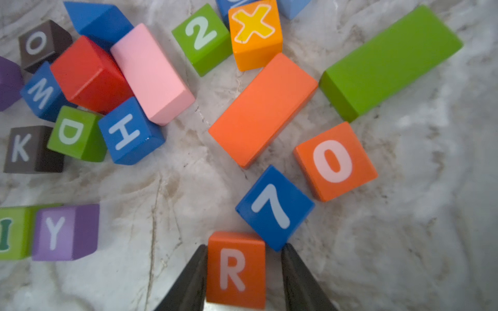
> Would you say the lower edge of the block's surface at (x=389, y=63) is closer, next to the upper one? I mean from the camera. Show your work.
Normal (right, down, forward): x=-0.12, y=-0.13, z=-0.98
Result: yes
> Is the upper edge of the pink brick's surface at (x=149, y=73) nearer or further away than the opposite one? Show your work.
Normal (right, down, forward): x=-0.13, y=-0.14, z=-0.98
Result: further away
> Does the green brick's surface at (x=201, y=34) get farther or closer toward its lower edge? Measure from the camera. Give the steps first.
Normal (right, down, forward): x=-0.14, y=-0.11, z=-0.98
Result: closer
